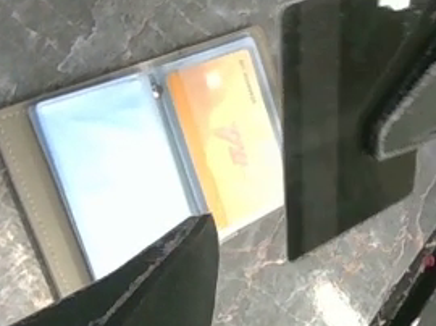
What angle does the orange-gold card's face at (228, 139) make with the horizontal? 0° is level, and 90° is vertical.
1°
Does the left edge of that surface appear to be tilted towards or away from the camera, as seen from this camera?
Towards
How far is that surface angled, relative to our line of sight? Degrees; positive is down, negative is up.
-2
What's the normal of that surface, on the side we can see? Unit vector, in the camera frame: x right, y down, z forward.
x=0.60, y=-0.01, z=-0.80
